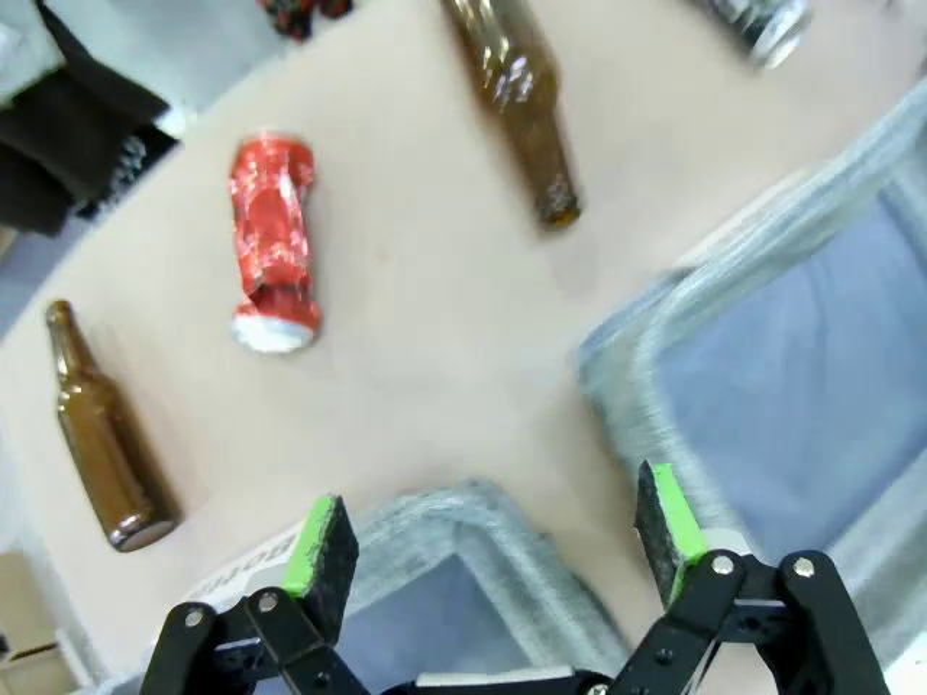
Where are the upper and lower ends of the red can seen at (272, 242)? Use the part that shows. (269, 132) and (281, 352)
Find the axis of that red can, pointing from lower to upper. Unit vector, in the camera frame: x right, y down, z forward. x=-0.15, y=-0.98, z=0.12
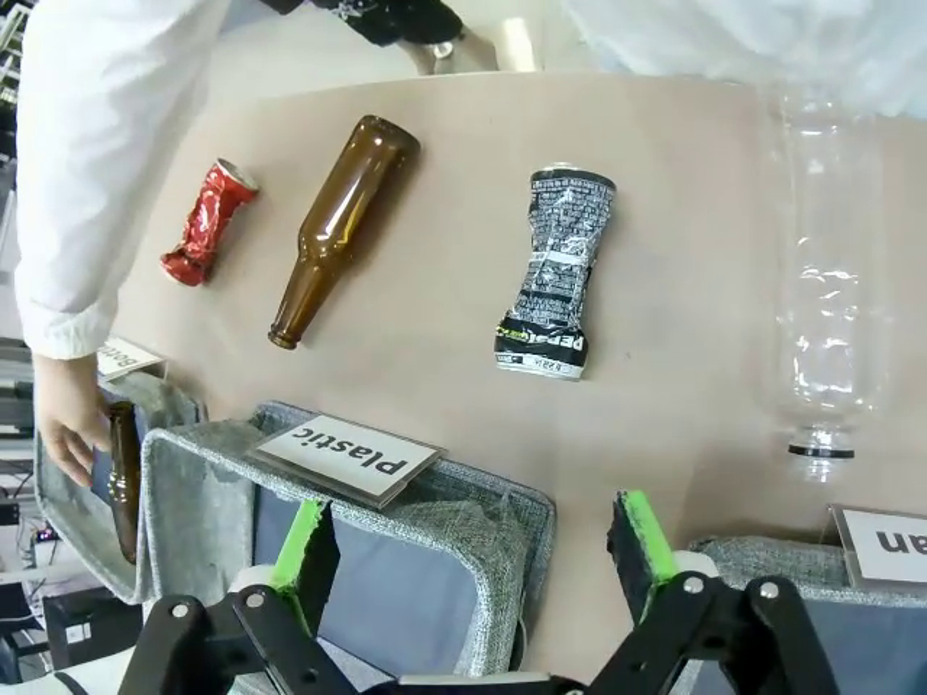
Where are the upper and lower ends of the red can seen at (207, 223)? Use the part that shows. (236, 166) and (181, 282)
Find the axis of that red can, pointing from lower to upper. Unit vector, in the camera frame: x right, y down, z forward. x=0.54, y=-0.81, z=-0.23
